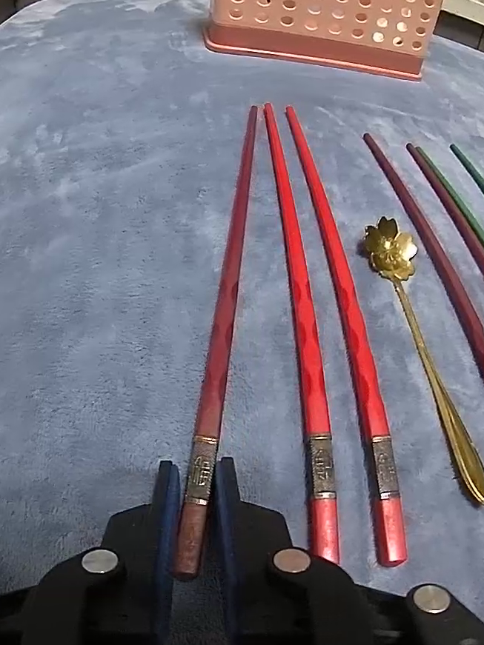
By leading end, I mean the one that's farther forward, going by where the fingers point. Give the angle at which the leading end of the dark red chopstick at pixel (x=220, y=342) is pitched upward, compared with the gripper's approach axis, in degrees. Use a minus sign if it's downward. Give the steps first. Ends: upper (x=253, y=106); lower (x=183, y=579)
Axis, lower to upper (right, down, forward): (0.09, -0.79, 0.60)
Fingers: (-0.11, -0.19, 0.97)
Result: 42
